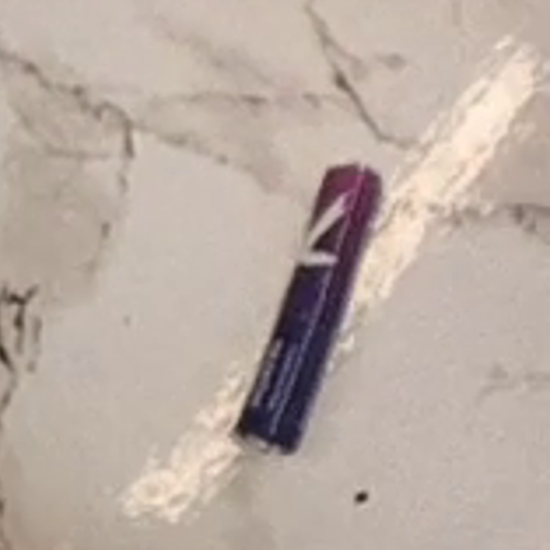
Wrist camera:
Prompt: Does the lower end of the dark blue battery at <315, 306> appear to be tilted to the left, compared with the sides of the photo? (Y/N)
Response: Y

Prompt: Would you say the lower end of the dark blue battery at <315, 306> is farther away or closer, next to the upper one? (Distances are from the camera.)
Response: closer

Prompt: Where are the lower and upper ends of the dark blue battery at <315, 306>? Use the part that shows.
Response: <265, 445> and <357, 164>

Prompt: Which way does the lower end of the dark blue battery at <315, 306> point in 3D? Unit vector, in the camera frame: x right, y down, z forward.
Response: [-0.32, 0.91, -0.26]

